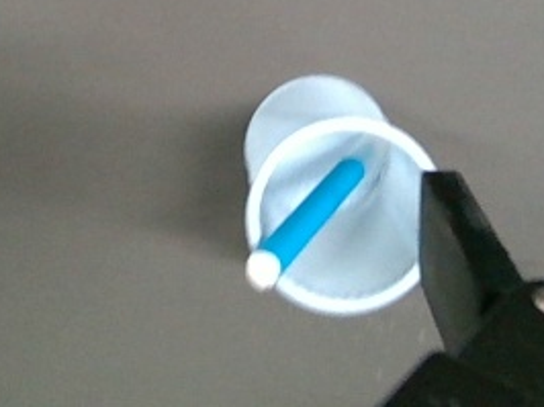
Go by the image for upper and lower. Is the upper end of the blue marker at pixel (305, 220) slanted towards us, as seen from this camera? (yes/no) no
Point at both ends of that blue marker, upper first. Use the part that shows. (360, 161) and (249, 281)
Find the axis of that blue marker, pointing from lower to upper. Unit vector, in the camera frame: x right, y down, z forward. [0.53, -0.50, 0.69]
